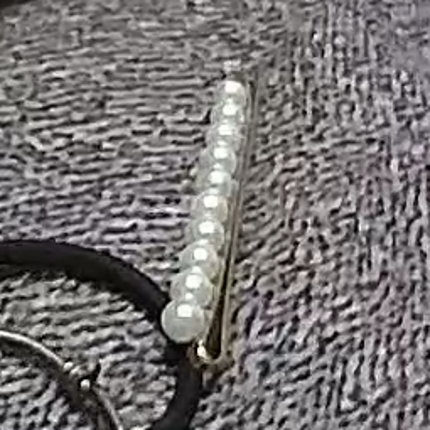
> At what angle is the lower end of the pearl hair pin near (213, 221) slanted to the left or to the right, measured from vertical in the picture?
to the left by 10°
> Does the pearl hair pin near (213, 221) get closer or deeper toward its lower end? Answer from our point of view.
closer
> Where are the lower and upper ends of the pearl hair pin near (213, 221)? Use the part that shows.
(186, 364) and (237, 76)
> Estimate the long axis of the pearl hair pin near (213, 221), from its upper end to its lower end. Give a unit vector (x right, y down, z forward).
x=-0.12, y=0.67, z=-0.73
